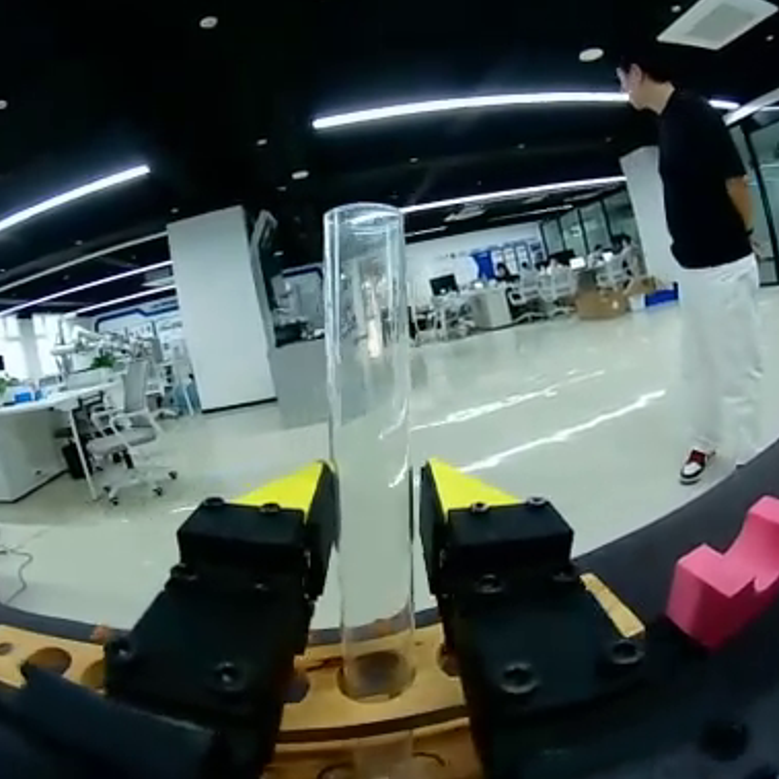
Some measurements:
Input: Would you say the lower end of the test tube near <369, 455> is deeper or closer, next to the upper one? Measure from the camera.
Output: deeper
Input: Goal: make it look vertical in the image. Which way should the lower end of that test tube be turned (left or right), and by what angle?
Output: turn it left by 1°
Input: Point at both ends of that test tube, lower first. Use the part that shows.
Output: <376, 699> and <367, 204>
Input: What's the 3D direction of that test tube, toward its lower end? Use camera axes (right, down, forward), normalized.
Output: x=0.01, y=1.00, z=0.08
